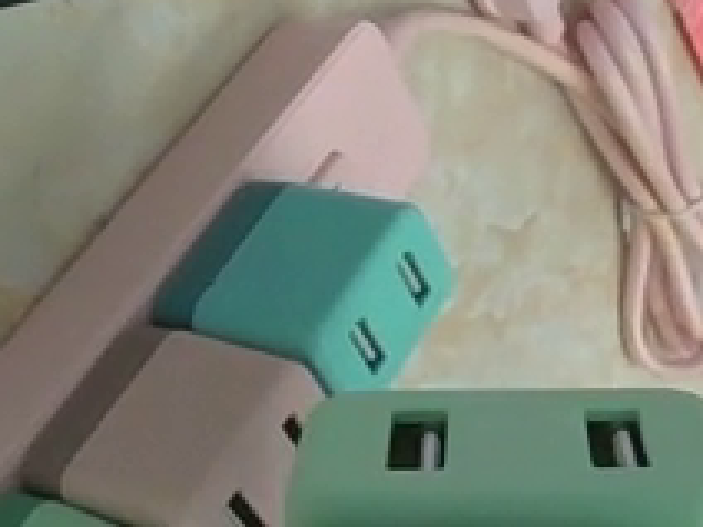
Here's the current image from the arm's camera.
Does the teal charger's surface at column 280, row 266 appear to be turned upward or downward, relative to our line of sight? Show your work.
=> Normal (right, down, forward): x=-0.38, y=-0.66, z=-0.64
Result: Up
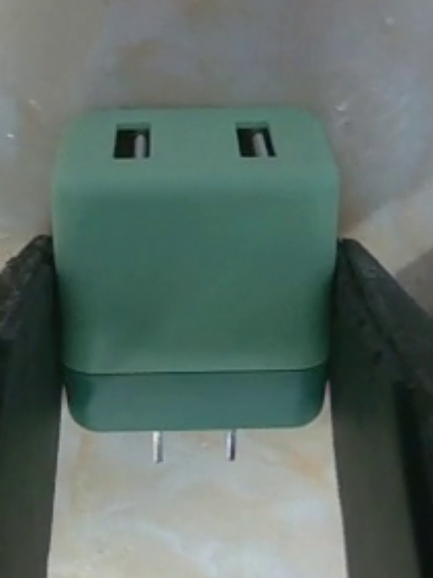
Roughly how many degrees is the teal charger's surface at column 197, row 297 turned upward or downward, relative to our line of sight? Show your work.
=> Normal (right, down, forward): x=0.05, y=0.44, z=-0.90
Result: Down by 27°
